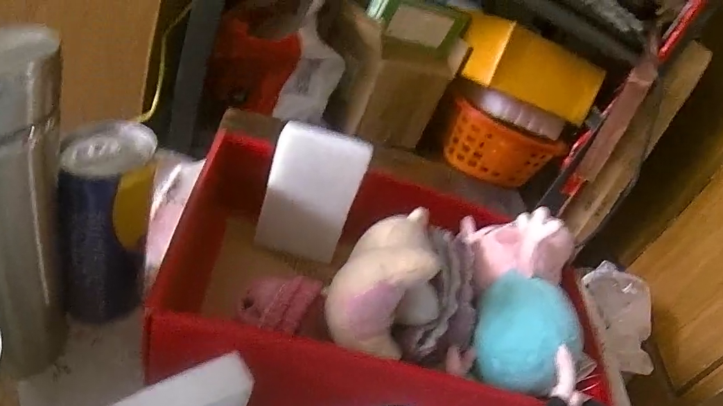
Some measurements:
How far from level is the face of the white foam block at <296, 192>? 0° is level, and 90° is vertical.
84 degrees
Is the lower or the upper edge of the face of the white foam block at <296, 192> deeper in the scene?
Lower
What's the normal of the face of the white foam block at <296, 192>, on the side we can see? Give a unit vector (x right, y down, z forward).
(-0.04, 0.47, -0.88)
